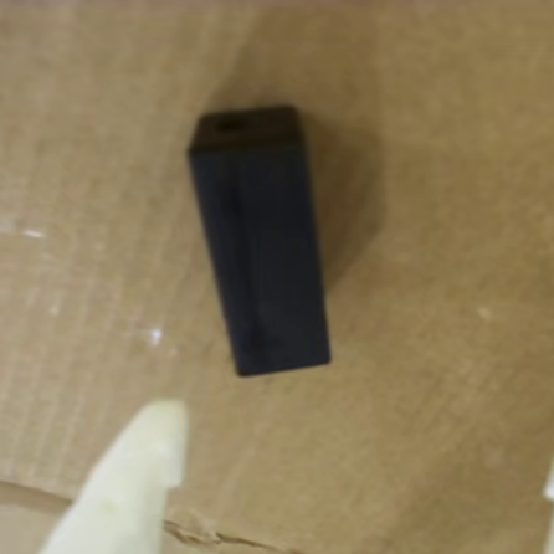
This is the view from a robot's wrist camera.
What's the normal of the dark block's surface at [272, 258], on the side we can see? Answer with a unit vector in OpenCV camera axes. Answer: x=0.07, y=0.61, z=-0.79
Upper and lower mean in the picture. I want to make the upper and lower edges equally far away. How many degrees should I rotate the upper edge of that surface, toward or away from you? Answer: Turn it 36° away from me
